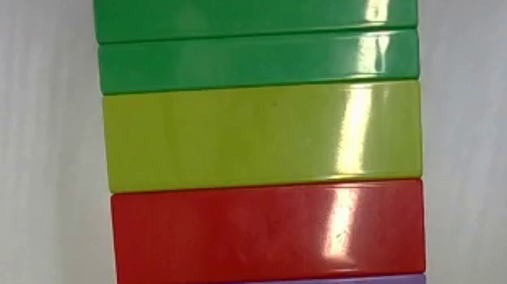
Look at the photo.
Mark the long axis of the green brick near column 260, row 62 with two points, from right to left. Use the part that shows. column 418, row 53 and column 99, row 72
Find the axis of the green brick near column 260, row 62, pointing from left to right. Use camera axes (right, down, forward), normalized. (0.99, -0.07, -0.07)
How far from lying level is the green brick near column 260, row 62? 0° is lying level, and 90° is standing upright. 7 degrees
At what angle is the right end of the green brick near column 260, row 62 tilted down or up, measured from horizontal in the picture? up by 3 degrees
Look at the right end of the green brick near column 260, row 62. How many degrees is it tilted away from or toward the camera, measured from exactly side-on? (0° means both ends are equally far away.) toward by 3 degrees
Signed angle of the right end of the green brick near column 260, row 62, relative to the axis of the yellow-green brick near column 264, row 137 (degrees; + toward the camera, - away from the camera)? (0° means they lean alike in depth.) 0
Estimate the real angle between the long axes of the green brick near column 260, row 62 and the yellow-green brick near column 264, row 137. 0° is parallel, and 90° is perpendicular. 0 degrees
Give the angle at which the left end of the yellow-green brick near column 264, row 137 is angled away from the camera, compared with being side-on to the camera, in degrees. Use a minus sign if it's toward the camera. 3
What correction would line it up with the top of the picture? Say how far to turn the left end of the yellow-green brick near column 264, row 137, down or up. turn it up by 3 degrees
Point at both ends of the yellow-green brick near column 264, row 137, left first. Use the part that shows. column 104, row 147 and column 421, row 128
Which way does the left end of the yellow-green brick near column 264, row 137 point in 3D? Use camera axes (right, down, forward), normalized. (-0.99, 0.07, 0.07)
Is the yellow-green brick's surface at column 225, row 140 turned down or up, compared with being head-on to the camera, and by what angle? up by 13 degrees
